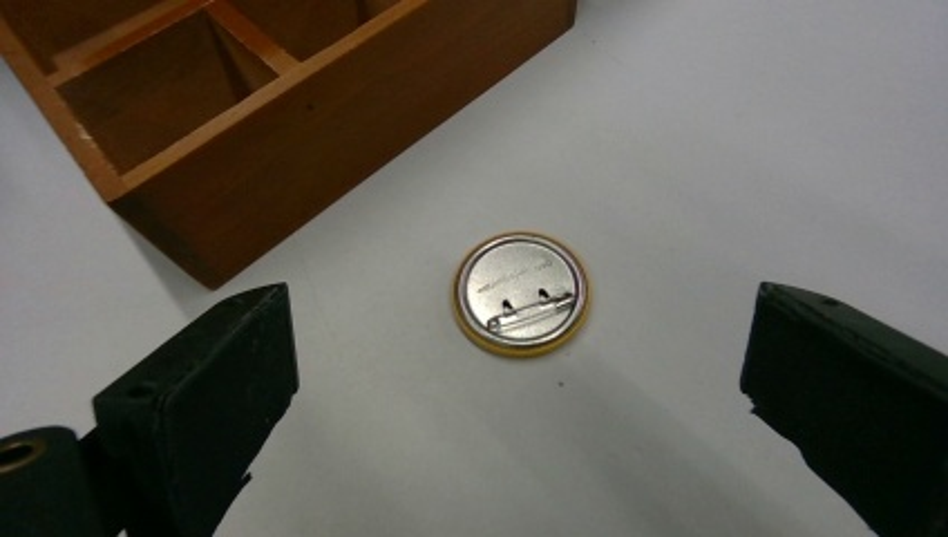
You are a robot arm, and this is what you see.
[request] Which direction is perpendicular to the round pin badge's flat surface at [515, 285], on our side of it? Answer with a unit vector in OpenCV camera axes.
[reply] x=-0.06, y=-0.53, z=-0.85
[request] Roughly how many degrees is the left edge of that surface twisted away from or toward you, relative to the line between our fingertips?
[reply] 4° away
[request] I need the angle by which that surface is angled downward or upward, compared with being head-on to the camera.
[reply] 30° up
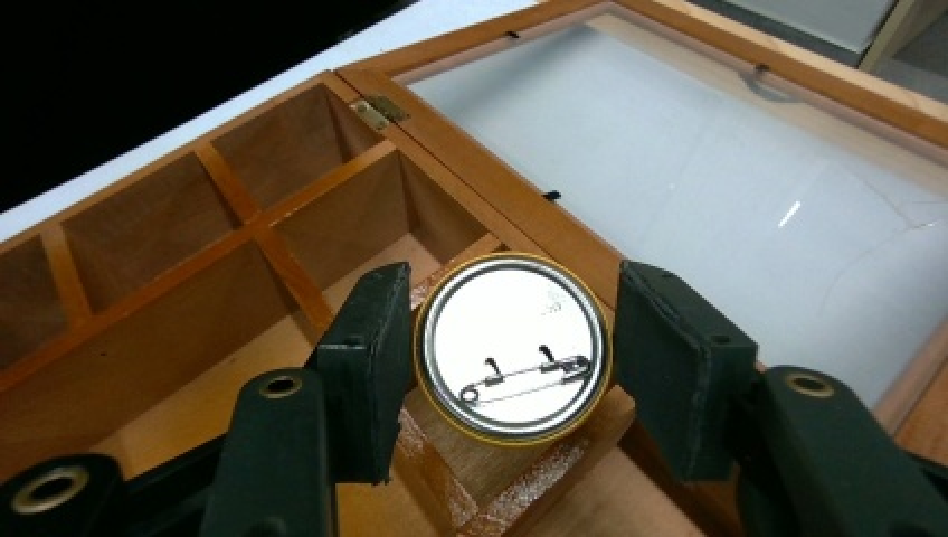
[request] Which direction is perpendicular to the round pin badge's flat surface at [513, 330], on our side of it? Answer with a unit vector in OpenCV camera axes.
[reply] x=-0.01, y=-0.40, z=-0.92
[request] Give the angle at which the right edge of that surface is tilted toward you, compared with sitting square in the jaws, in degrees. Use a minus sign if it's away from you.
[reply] 1
